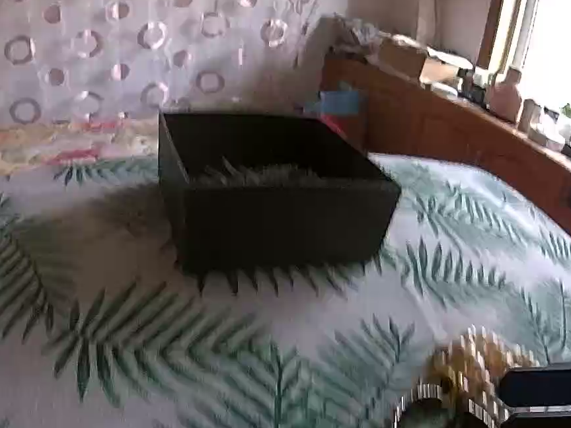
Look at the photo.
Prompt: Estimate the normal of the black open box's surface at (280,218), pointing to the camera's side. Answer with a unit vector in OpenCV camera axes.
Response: [0.34, 0.53, -0.78]

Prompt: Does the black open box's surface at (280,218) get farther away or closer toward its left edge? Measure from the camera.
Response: closer

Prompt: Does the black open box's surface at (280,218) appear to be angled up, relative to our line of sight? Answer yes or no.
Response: no

